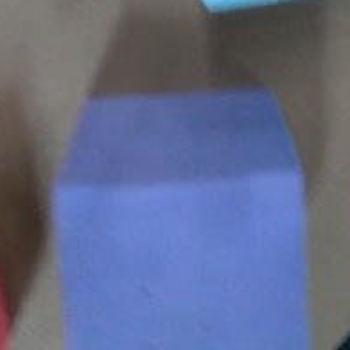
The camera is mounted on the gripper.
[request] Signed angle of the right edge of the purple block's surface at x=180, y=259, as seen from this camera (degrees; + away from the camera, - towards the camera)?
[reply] 1
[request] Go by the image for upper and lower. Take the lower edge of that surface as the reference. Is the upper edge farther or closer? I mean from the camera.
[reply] closer
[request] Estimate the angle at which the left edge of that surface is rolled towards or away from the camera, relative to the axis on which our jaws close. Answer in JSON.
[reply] {"direction": "towards", "degrees": 2}
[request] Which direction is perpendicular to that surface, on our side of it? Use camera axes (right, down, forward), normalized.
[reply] (0.01, 0.41, -0.91)
